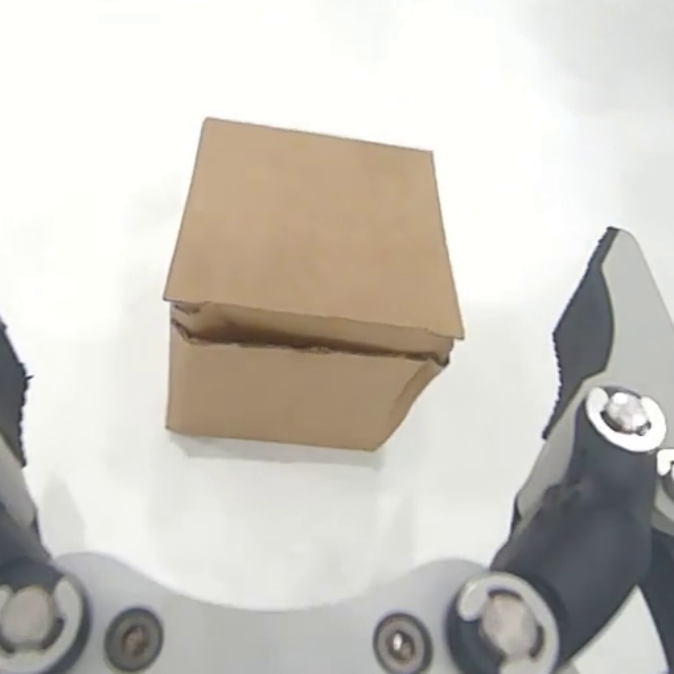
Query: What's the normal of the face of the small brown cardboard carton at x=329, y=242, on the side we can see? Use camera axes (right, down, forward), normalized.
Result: [0.23, -0.49, -0.84]
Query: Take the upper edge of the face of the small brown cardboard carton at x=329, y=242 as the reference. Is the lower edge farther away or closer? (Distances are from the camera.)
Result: Closer
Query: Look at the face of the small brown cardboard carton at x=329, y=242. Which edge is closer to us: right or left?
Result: The left edge
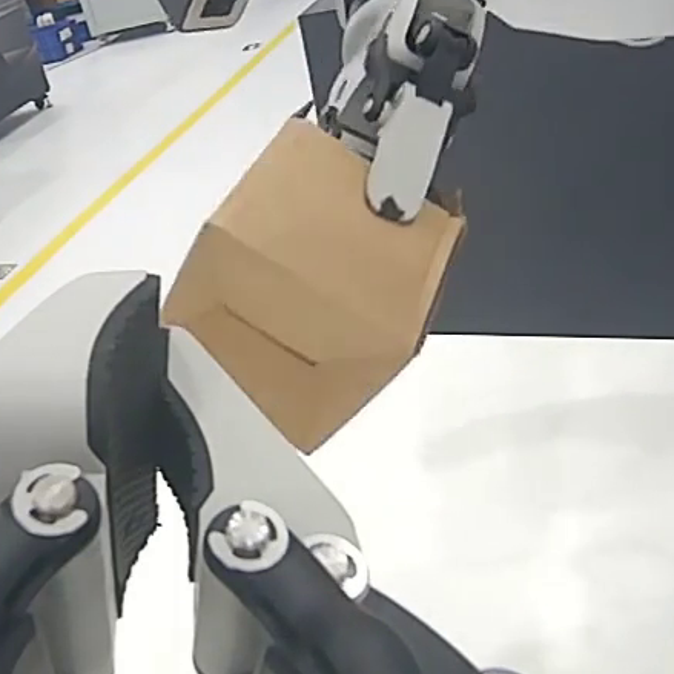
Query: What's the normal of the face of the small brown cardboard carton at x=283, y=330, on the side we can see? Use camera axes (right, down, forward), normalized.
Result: [-0.29, 0.62, -0.72]
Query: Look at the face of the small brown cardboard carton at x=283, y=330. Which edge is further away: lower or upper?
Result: The lower edge
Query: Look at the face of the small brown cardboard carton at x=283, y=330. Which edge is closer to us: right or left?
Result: The right edge
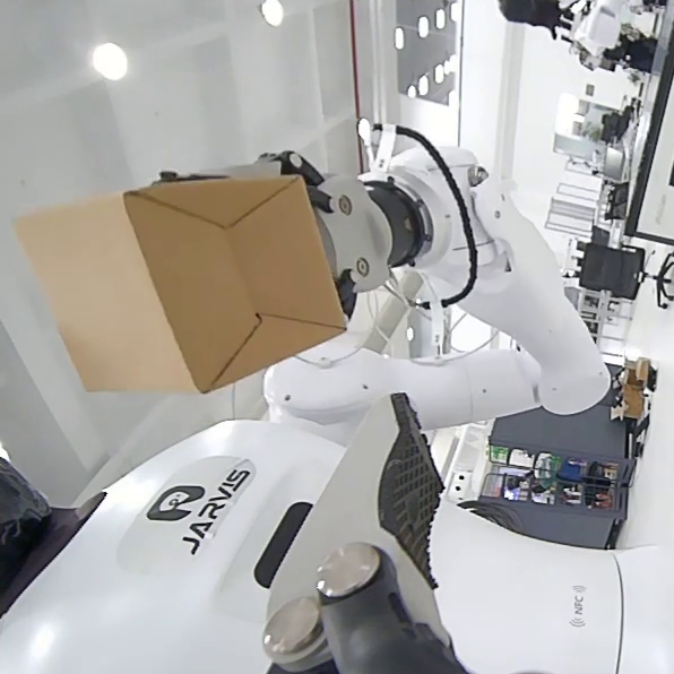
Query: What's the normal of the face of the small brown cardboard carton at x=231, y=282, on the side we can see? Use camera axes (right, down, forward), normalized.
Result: [0.69, -0.01, -0.72]
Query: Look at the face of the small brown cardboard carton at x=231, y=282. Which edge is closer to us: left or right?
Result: The left edge
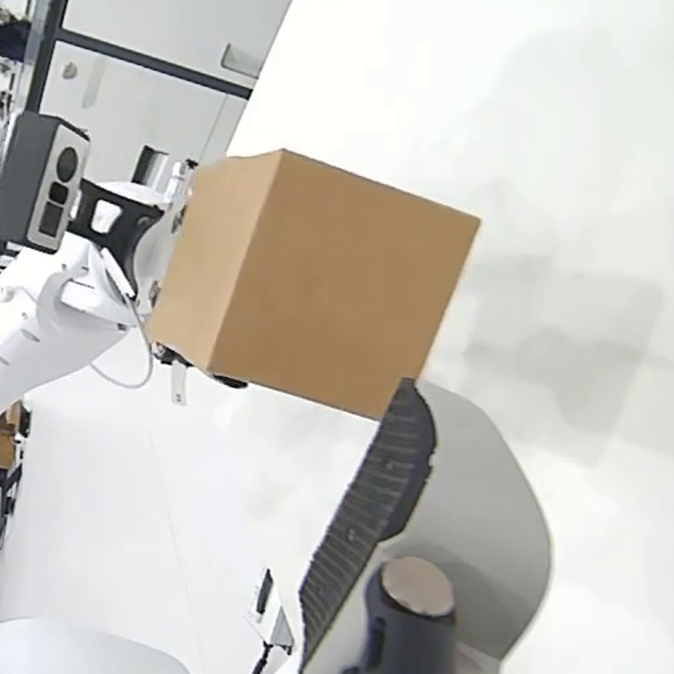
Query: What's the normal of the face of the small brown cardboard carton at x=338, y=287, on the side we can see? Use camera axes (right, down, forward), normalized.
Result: [0.38, 0.19, -0.91]
